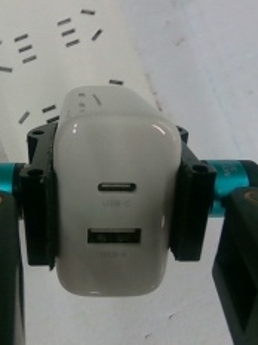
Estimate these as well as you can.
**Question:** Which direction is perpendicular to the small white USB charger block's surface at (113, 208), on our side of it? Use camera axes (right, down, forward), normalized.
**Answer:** x=0.14, y=0.31, z=-0.94

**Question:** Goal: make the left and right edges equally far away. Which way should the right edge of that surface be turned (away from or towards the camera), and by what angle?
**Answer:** Turn it 6° towards the camera.

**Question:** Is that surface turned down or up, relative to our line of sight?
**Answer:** Down.

